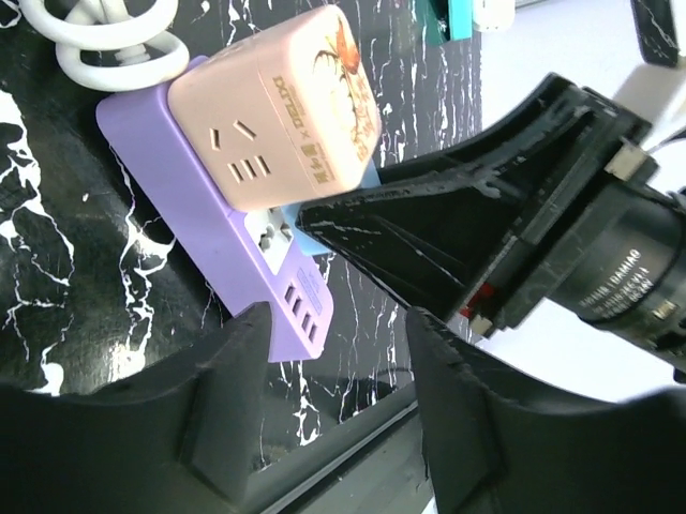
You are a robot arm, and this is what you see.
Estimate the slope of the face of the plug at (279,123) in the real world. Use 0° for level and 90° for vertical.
84°.
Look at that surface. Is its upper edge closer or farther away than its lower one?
Closer.
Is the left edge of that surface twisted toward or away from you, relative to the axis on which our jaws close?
Away.
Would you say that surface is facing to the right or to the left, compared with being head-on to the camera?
Left.
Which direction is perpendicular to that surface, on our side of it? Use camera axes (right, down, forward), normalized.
(-0.29, 0.63, -0.72)
